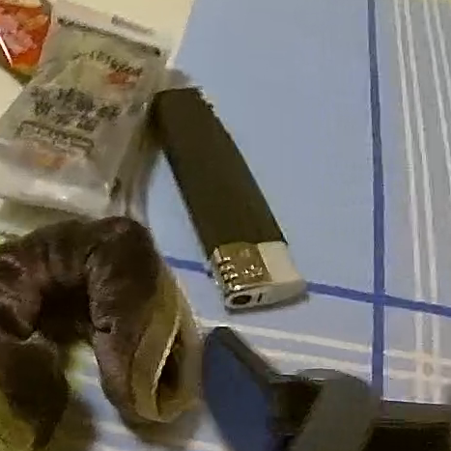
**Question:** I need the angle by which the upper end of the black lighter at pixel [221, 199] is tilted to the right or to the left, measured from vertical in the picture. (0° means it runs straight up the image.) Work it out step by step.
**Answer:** Ends: upper [167, 87]; lower [273, 312]
Result: to the left by 25 degrees

